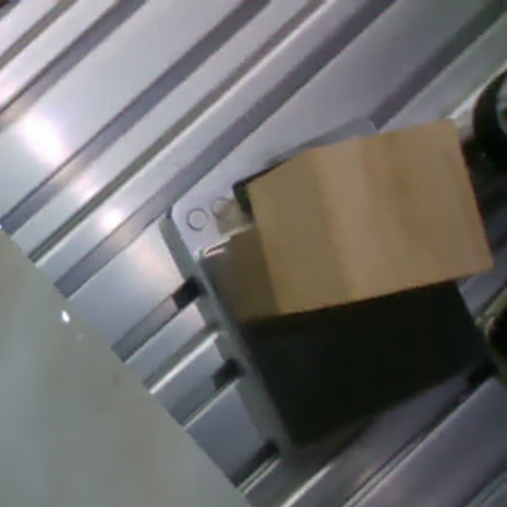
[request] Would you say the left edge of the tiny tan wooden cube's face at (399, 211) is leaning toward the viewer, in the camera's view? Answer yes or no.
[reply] yes
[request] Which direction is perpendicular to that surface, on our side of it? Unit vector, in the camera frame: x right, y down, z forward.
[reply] [0.38, -0.14, -0.91]
